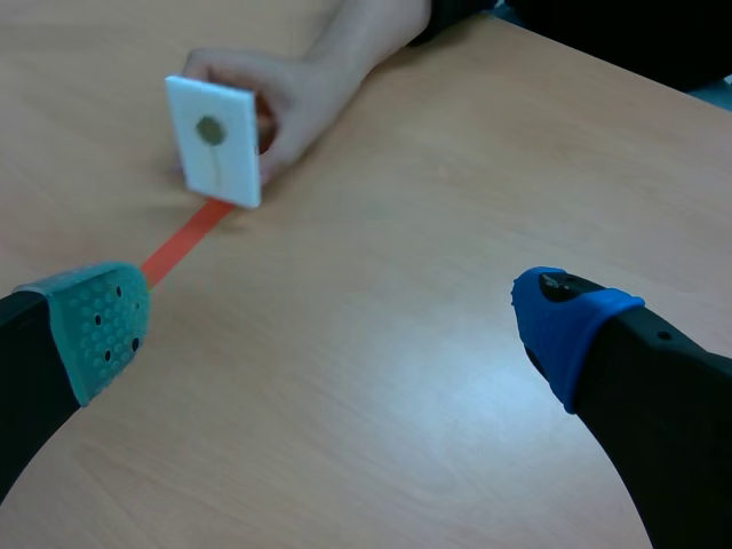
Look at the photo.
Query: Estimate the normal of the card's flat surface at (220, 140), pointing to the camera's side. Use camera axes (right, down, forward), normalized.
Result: x=-0.28, y=0.61, z=-0.74
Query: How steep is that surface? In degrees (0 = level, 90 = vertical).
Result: 73 degrees
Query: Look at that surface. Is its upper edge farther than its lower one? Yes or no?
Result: no
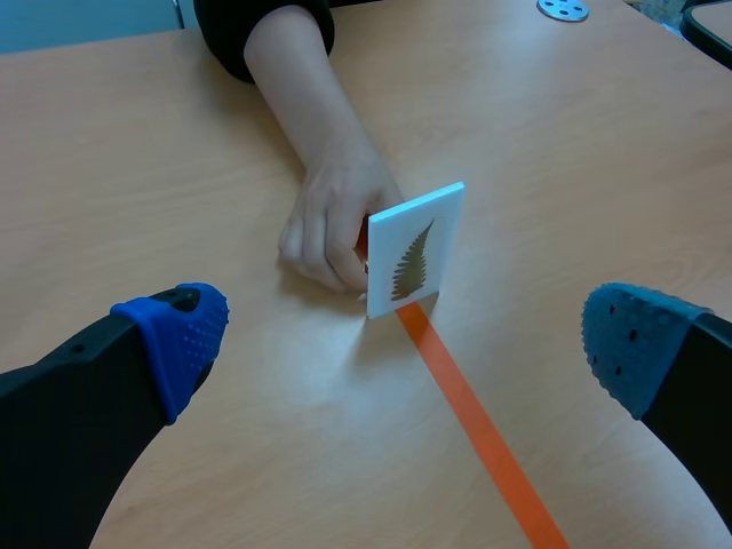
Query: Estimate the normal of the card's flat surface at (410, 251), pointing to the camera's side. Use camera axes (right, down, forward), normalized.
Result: x=0.46, y=0.71, z=-0.53
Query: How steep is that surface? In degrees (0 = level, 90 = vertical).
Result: 85 degrees
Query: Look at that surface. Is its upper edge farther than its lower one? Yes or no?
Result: no
